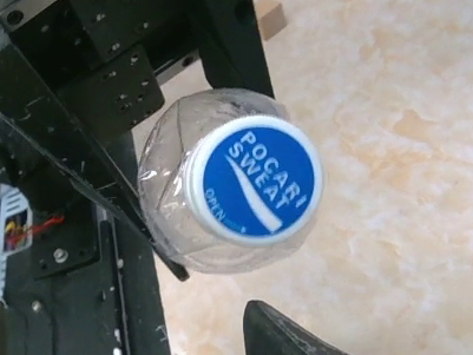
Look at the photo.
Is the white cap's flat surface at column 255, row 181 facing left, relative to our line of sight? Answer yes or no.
no
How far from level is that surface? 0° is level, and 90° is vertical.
48°
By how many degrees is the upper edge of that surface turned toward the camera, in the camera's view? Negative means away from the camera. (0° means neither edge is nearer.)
1
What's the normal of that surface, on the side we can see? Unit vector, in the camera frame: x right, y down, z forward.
[0.16, 0.02, -0.99]
